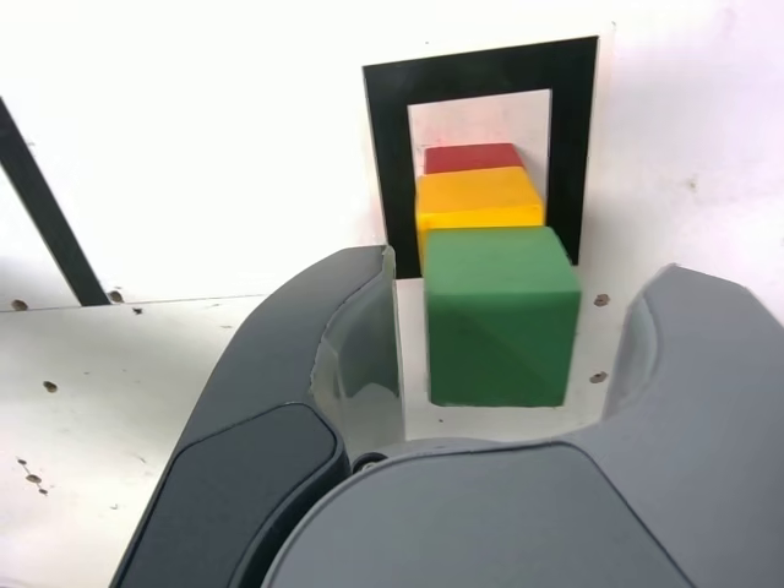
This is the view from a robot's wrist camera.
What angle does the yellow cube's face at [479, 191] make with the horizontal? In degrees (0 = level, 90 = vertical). 89 deg.
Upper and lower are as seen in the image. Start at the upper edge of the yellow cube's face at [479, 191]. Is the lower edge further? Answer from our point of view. No.
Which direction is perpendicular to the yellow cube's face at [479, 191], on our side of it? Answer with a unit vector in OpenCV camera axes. (-0.10, -0.84, -0.54)
